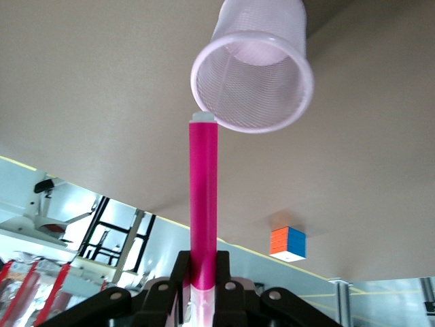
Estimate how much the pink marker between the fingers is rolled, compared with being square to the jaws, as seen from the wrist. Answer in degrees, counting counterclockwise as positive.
-3
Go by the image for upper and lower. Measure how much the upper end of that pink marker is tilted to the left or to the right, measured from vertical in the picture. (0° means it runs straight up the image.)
1 deg to the right.
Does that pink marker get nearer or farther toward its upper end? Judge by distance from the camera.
Nearer.
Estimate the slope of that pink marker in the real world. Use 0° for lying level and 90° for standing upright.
48 deg.
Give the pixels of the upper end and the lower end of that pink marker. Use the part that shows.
205,112 and 202,326
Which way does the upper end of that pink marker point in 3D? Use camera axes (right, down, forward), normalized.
(0.02, -0.99, -0.14)
